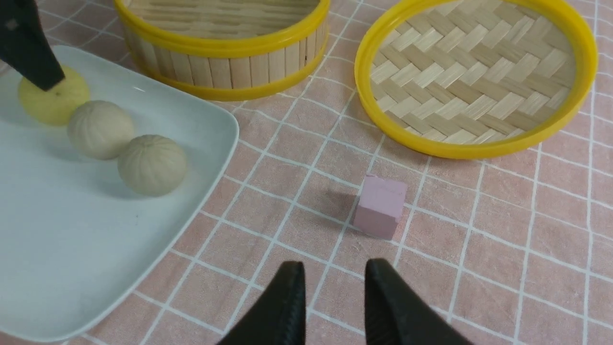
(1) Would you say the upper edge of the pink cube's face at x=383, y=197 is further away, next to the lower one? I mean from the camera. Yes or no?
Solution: Yes
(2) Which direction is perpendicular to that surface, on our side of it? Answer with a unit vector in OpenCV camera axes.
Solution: x=0.05, y=-0.62, z=-0.78
